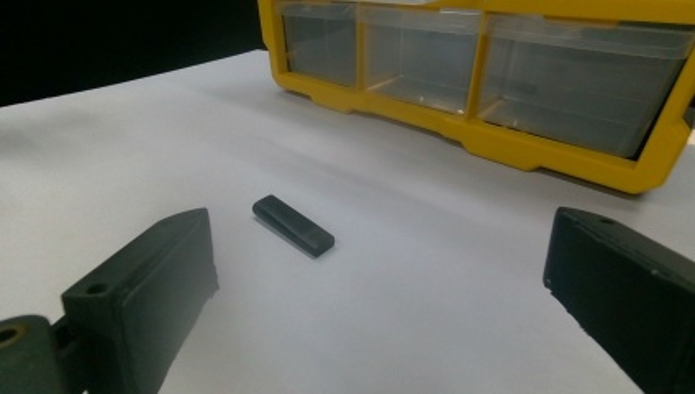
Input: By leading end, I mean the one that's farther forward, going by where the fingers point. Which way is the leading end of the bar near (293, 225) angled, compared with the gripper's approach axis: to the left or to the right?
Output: Left
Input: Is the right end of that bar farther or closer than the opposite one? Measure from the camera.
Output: Closer
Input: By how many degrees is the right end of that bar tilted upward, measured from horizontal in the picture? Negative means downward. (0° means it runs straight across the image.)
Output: -36
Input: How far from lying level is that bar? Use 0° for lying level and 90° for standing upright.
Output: 4 deg
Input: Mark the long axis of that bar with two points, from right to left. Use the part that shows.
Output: (328, 251) and (257, 199)
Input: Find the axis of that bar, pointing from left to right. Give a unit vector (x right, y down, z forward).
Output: [0.73, 0.43, -0.53]
